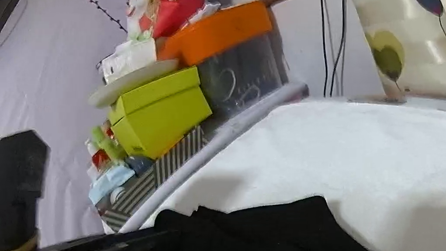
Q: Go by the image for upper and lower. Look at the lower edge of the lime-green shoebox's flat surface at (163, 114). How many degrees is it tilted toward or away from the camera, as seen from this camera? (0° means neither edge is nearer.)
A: 4 deg toward the camera
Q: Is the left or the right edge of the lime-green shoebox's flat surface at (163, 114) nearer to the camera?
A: the left edge
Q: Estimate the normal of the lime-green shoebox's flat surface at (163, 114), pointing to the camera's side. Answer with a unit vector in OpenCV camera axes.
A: (0.49, 0.00, -0.87)
